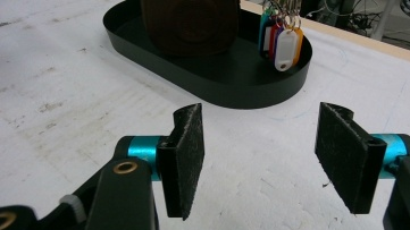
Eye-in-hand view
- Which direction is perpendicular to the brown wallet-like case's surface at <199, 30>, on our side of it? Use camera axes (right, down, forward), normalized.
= [0.14, 0.67, -0.73]
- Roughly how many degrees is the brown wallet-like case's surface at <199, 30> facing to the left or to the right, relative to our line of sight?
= to the right by 7 degrees
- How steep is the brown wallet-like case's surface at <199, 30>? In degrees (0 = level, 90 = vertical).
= 89 degrees
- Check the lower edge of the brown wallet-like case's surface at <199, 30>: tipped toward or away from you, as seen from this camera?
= away from me
